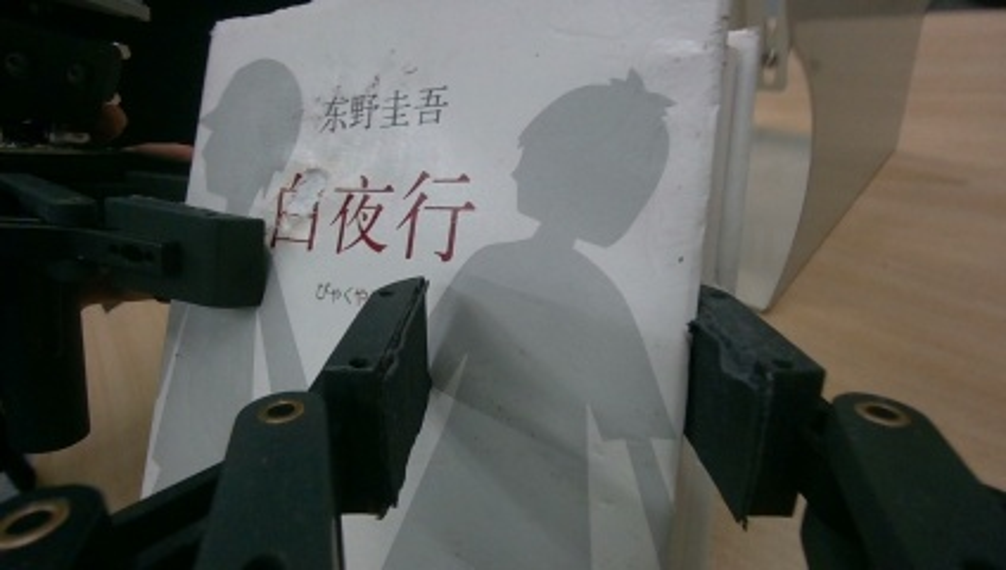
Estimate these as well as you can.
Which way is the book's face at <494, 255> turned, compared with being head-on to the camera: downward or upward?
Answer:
Up
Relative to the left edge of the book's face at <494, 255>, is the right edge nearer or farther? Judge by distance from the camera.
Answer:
Nearer
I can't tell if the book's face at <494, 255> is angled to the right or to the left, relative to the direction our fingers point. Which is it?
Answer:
Left
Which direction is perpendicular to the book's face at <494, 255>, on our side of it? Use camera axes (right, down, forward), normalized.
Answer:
x=-0.43, y=-0.11, z=-0.90
